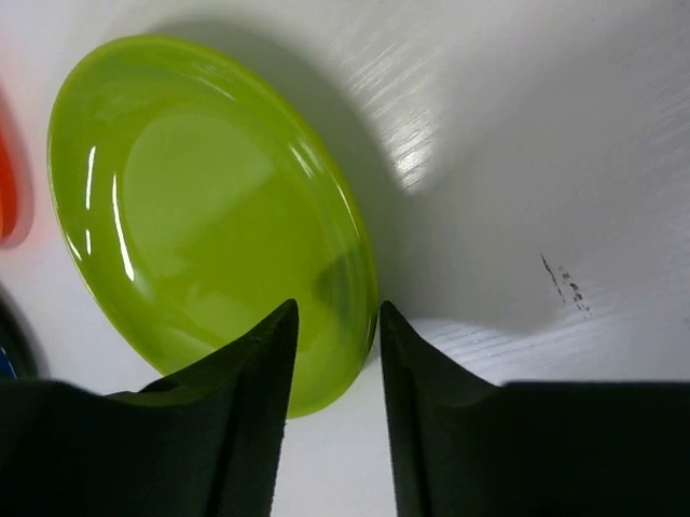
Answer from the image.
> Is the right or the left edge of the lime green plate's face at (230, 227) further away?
Left
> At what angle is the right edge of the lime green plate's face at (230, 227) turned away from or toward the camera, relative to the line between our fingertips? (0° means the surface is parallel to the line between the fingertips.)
Toward by 24 deg
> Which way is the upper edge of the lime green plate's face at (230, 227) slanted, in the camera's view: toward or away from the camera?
Toward
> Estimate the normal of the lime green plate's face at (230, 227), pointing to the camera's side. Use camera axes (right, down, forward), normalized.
[-0.44, 0.41, -0.80]
